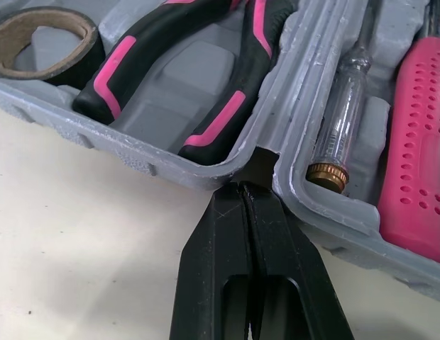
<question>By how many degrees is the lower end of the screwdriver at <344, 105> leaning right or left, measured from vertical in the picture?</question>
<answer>left by 15°</answer>
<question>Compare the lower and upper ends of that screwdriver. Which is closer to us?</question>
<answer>the lower end</answer>
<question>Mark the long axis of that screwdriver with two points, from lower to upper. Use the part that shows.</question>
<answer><322, 189> and <371, 6></answer>
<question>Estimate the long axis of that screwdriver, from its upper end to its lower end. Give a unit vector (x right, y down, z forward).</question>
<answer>[-0.39, 0.80, -0.46]</answer>
